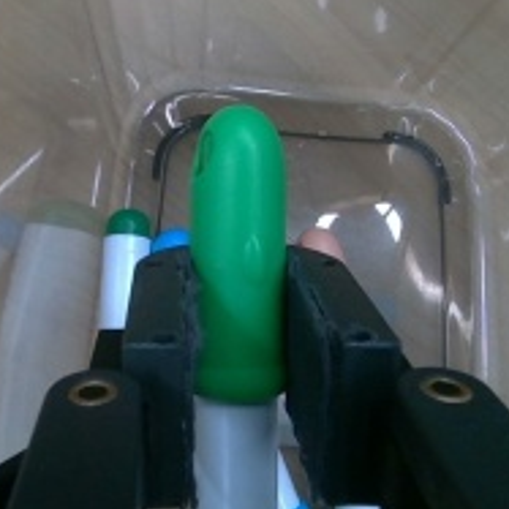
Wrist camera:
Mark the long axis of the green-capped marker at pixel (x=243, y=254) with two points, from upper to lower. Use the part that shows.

(x=246, y=107) and (x=239, y=402)

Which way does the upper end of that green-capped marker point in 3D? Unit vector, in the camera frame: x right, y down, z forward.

(0.02, -0.98, 0.22)

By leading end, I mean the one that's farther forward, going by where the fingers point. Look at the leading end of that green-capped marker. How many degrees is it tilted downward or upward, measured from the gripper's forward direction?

up by 60 deg

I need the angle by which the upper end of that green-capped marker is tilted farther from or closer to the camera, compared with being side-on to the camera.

farther by 13 deg

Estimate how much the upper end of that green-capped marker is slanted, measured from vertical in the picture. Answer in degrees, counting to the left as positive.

-1

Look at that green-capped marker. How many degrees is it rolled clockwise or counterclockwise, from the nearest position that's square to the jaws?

CW by 3 deg

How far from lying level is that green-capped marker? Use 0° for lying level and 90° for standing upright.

2 deg

